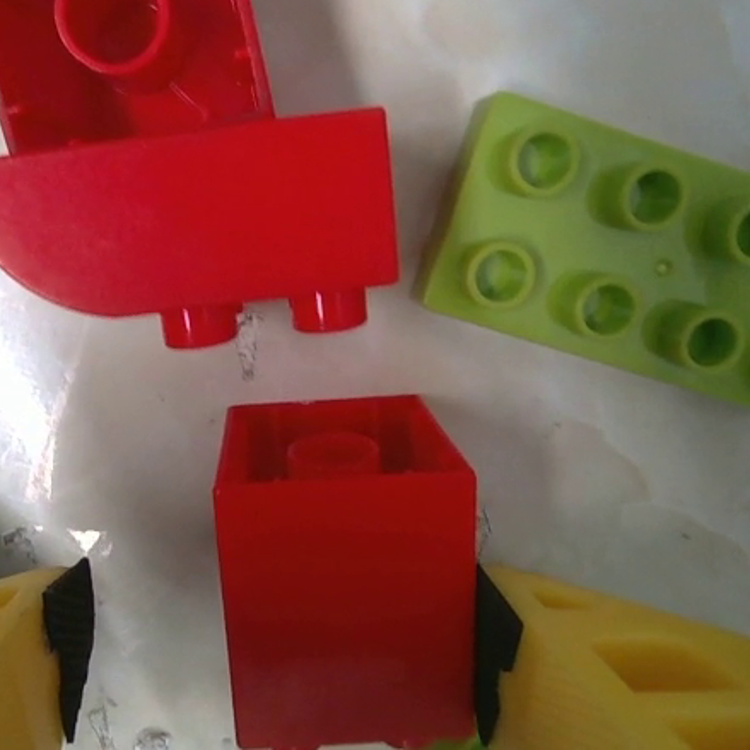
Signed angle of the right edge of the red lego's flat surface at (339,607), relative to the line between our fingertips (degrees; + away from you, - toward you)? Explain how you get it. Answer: Normal (right, down, forward): x=0.14, y=0.23, z=-0.96
Line between the fingertips: x=0.99, y=-0.01, z=0.15
Result: -1
